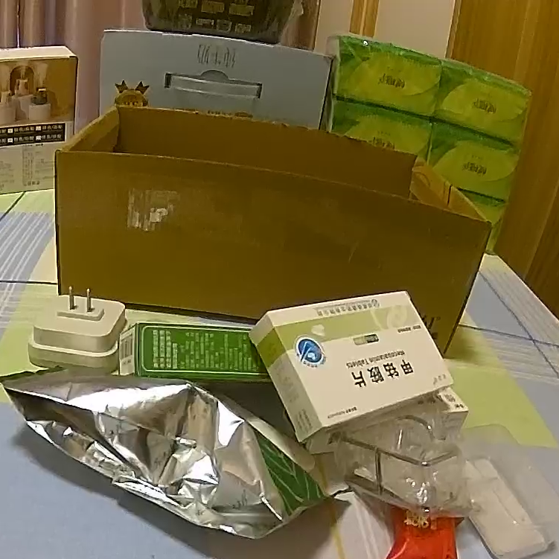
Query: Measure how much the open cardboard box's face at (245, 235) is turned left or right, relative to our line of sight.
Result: 1° right
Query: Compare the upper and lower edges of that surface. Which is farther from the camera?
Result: lower
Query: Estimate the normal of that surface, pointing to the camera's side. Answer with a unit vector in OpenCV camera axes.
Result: (0.06, 0.45, -0.89)
